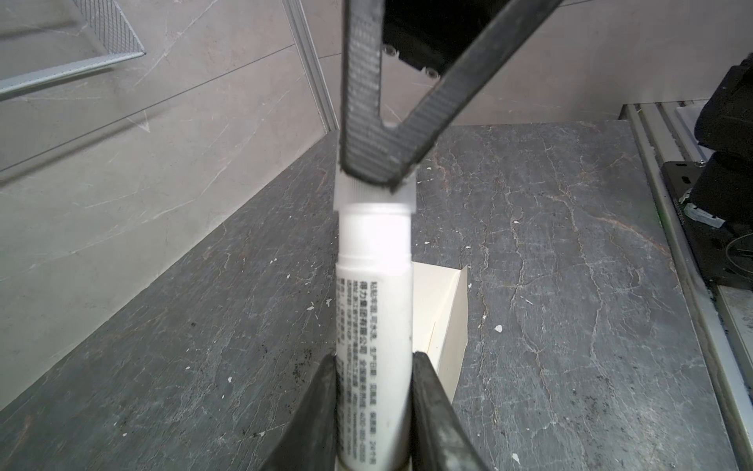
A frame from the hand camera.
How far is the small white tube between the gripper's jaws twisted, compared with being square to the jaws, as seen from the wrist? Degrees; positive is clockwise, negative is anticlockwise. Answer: 1
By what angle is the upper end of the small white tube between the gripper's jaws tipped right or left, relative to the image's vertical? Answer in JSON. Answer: {"direction": "none", "degrees": 0}
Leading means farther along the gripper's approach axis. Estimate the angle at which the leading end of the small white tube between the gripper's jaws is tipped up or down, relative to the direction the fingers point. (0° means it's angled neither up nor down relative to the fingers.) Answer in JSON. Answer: {"direction": "up", "degrees": 63}
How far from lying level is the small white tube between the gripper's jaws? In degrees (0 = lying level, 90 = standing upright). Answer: 48°
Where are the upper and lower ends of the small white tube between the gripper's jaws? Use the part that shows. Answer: (375, 169) and (372, 470)
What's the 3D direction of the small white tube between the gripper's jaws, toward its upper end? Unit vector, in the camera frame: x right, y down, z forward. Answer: [0.01, -1.00, -0.04]
